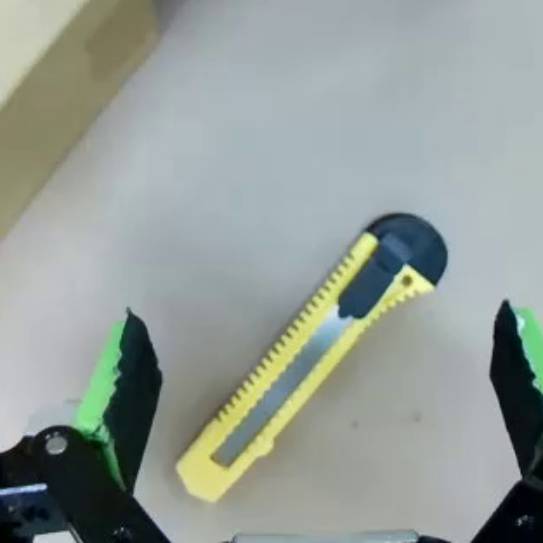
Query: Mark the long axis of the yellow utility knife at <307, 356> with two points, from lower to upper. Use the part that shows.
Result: <186, 489> and <422, 218>
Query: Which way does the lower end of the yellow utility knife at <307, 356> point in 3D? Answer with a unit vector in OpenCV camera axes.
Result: [-0.65, 0.76, 0.01]
